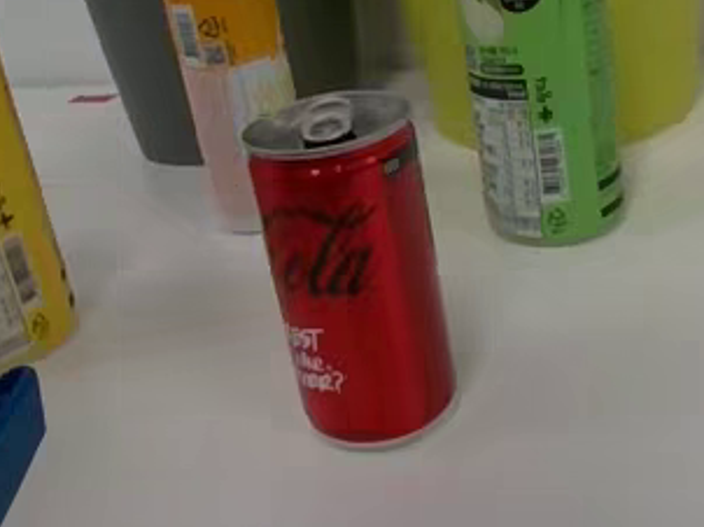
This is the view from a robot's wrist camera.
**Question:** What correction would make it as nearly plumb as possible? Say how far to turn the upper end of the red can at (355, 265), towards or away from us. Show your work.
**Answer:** Ends: upper (320, 96); lower (392, 442)
Axis, lower to upper (right, down, forward): [-0.19, -0.87, -0.45]
Up: [-0.18, -0.87, -0.46]
Result: turn it towards us by 1 deg

